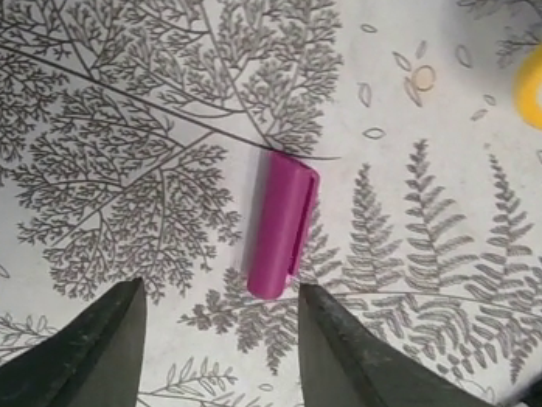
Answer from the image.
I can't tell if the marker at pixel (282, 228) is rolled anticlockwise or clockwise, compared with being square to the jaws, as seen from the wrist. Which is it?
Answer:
Clockwise
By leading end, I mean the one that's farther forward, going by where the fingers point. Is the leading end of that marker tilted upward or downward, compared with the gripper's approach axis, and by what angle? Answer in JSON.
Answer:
{"direction": "up", "degrees": 58}
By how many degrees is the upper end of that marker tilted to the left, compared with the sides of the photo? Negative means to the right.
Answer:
-12
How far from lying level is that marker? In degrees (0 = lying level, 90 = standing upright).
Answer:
1 degree
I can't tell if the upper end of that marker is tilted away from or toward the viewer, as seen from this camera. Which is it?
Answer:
Toward
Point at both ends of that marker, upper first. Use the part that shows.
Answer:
(298, 157) and (267, 299)
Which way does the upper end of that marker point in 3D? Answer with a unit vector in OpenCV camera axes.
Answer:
(0.20, -0.94, -0.27)
